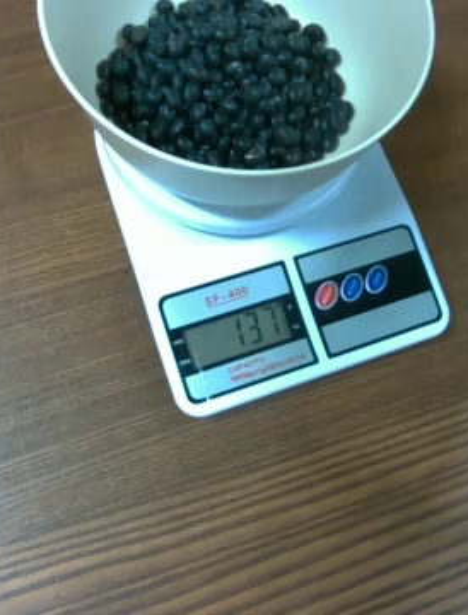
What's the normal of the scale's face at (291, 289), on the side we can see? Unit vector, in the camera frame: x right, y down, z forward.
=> x=0.09, y=-0.19, z=-0.98
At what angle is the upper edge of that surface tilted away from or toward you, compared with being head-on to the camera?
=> away by 13 degrees
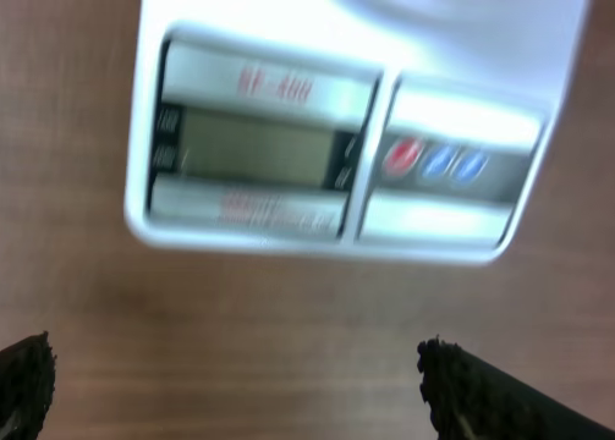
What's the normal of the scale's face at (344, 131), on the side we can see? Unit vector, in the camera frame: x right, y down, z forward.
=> x=0.38, y=0.30, z=-0.87
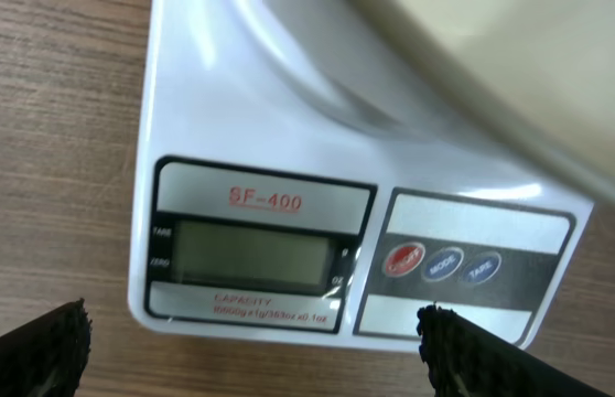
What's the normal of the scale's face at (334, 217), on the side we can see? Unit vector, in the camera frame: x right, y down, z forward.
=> x=0.19, y=0.27, z=-0.94
